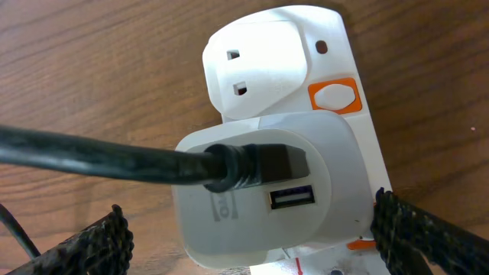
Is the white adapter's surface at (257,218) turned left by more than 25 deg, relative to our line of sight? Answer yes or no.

no

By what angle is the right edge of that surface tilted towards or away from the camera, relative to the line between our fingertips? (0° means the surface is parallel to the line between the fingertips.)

towards by 18 deg

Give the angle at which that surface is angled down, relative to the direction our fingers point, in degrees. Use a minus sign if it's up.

-28

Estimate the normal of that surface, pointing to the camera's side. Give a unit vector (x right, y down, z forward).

[-0.30, -0.05, -0.95]

